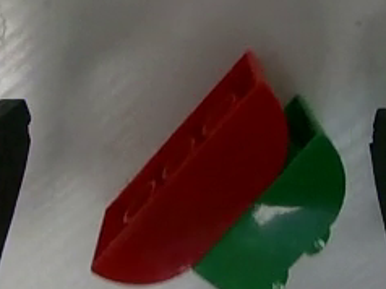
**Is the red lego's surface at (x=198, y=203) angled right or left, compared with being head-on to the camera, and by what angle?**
1 degree left

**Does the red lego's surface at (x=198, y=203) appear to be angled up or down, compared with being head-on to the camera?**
Down

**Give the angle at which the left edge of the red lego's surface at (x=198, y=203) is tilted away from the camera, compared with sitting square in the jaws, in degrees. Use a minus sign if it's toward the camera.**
-1

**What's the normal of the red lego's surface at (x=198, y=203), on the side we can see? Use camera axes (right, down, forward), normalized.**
[-0.03, 0.34, -0.94]

